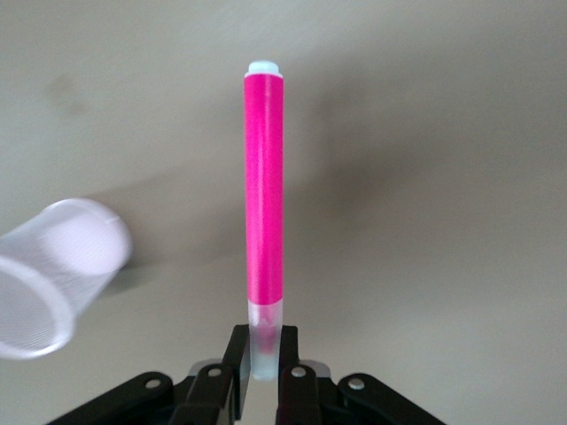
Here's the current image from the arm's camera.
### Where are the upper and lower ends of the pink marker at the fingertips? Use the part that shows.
(264, 61) and (265, 379)

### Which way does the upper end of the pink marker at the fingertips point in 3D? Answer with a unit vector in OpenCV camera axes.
(0.01, -0.97, -0.24)

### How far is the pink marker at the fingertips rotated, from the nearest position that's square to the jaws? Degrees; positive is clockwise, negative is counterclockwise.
2

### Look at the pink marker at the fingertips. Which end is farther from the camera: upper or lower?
the lower end

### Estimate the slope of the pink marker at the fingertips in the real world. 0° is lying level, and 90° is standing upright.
14°

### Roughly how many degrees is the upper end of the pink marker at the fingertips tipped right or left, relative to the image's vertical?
0°

